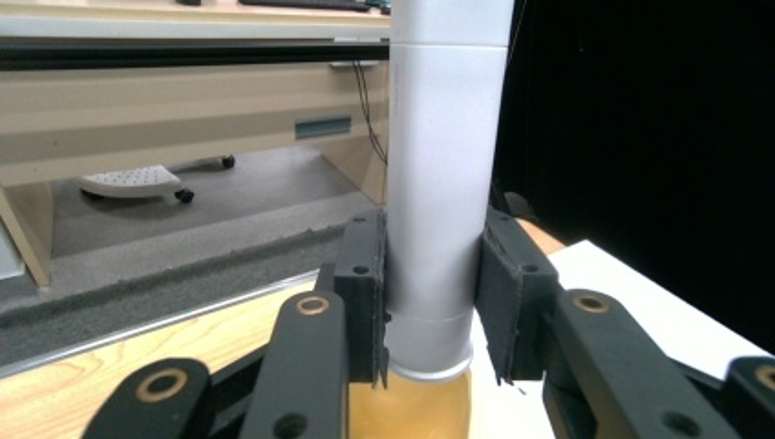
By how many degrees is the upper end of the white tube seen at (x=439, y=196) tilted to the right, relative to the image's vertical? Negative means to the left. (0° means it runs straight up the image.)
4
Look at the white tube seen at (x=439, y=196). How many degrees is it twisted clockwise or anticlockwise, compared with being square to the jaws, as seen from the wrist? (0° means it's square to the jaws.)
Clockwise by 1 deg.
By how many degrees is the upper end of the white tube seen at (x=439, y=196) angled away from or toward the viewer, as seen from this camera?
Toward by 22 deg.
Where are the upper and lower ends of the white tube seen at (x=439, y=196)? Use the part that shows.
(x=452, y=0) and (x=426, y=380)
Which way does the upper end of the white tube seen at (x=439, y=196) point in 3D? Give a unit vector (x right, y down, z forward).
x=0.02, y=-0.93, z=-0.36
